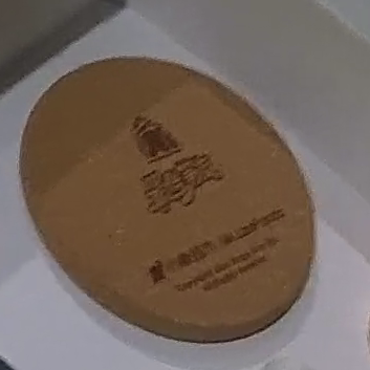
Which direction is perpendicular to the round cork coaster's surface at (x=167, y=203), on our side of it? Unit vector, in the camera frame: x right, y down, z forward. x=0.41, y=-0.55, z=-0.73
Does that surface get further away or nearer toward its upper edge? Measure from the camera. Further away.
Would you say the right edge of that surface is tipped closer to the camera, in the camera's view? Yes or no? No.
